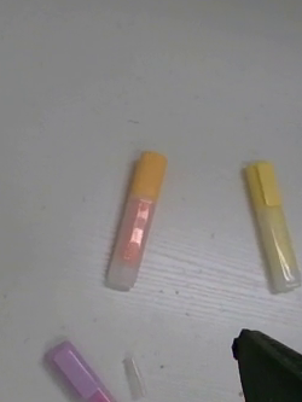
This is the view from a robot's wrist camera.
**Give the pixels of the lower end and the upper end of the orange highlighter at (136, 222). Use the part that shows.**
(118, 289) and (155, 152)

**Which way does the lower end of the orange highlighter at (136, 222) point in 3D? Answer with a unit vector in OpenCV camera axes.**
x=-0.24, y=0.90, z=-0.37

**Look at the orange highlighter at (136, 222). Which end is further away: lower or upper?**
The upper end.

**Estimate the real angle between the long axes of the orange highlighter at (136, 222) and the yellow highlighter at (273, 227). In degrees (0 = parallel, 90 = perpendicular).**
28°.

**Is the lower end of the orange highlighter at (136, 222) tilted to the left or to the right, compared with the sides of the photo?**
To the left.

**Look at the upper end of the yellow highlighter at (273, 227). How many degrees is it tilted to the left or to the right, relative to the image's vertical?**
14° to the left.

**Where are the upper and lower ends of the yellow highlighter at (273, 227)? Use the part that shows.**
(257, 162) and (288, 291)

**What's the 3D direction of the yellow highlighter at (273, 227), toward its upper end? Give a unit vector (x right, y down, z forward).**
x=-0.22, y=-0.95, z=0.23

